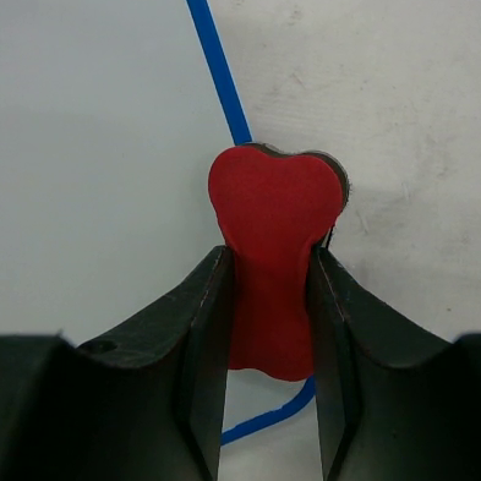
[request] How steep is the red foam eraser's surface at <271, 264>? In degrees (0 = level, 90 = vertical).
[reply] 32°
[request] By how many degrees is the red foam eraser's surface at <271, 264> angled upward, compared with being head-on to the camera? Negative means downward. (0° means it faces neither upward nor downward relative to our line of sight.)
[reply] -18
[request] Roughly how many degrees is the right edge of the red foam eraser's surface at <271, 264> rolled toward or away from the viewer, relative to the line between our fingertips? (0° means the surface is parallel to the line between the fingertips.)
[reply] 6° toward
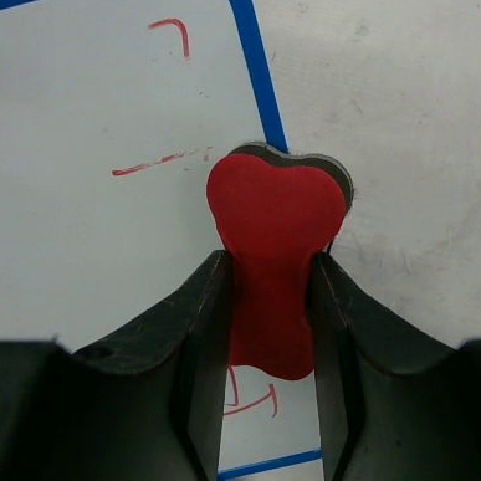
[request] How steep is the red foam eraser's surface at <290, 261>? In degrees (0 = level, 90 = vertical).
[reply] 28°
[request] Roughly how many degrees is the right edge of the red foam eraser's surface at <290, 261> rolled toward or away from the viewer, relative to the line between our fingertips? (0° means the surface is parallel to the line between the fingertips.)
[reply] 9° toward
